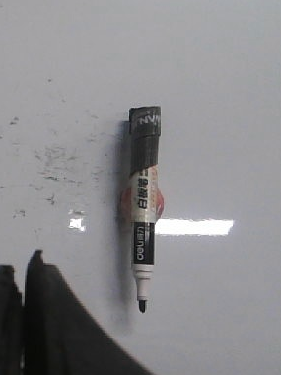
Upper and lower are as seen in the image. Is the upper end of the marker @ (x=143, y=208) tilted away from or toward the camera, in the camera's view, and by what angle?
away from the camera by 6 deg
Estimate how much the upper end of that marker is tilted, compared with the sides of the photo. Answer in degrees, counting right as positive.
1
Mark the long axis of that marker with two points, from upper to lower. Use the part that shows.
(x=146, y=106) and (x=141, y=312)
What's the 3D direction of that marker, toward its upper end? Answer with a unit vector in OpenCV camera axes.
x=0.02, y=-0.99, z=0.14
